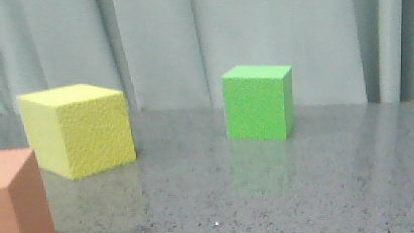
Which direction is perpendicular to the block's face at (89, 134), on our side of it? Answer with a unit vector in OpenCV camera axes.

x=0.66, y=0.13, z=-0.74

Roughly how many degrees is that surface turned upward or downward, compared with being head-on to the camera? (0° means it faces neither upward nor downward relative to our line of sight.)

10° downward

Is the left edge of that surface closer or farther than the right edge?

closer

